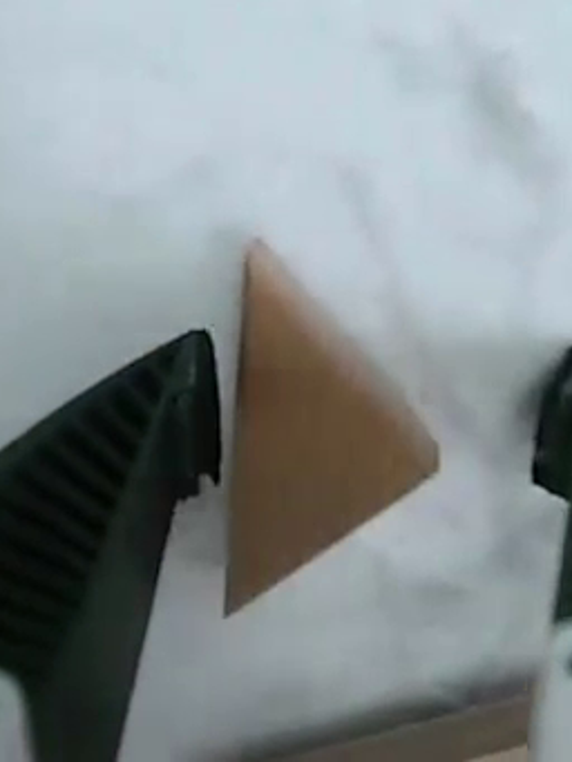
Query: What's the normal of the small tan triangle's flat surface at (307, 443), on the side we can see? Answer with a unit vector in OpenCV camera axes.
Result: (-0.19, 0.42, -0.89)
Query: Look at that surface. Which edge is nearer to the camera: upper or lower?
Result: Upper
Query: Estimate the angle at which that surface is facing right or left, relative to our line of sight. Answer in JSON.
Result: {"direction": "left", "degrees": 11}
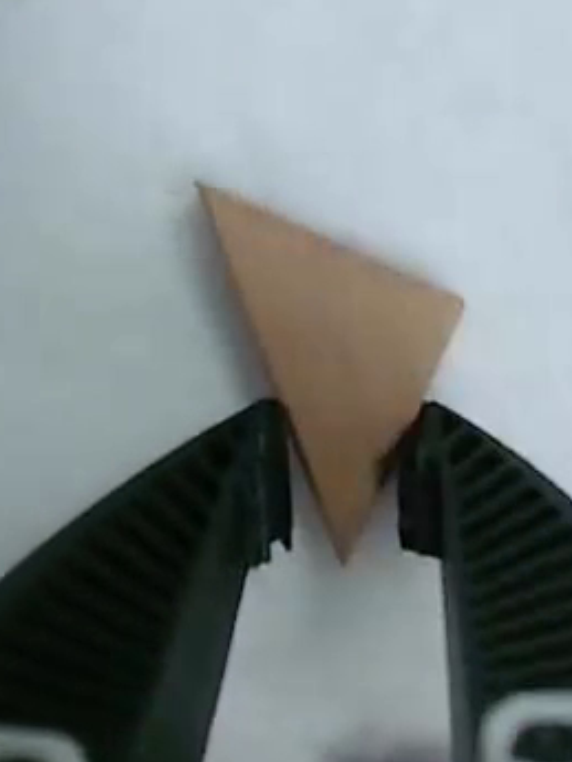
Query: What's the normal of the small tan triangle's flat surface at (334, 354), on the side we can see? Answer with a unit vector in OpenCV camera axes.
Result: (-0.07, 0.13, -0.99)
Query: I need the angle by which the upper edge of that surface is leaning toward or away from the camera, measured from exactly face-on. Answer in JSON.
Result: {"direction": "toward", "degrees": 6}
